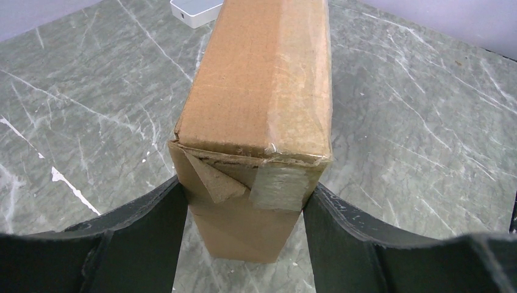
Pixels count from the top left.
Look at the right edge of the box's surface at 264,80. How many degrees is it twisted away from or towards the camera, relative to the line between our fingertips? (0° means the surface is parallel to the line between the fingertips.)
2° away
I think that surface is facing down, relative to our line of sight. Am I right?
no
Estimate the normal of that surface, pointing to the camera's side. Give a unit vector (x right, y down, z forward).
(0.03, -0.53, -0.85)
